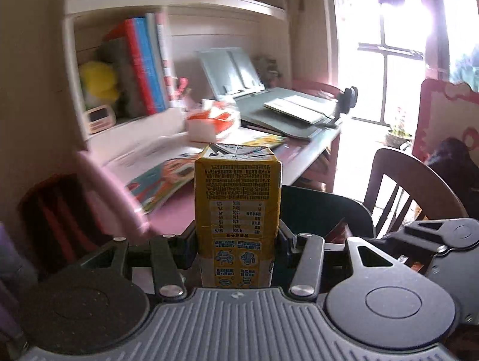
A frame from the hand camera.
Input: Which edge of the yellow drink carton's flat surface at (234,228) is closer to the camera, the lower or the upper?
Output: The upper edge.
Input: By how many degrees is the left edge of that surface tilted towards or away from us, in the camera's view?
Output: 0°.
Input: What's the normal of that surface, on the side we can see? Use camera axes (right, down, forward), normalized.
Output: x=0.02, y=0.28, z=-0.96
